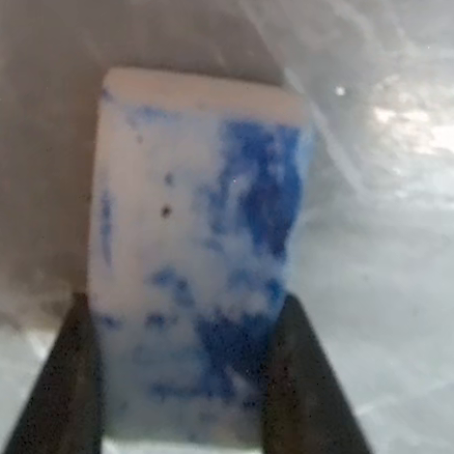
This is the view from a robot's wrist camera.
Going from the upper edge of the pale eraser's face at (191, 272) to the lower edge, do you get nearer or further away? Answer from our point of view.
Further away
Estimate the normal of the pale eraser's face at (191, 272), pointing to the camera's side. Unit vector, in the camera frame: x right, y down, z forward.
[0.02, 0.52, -0.85]
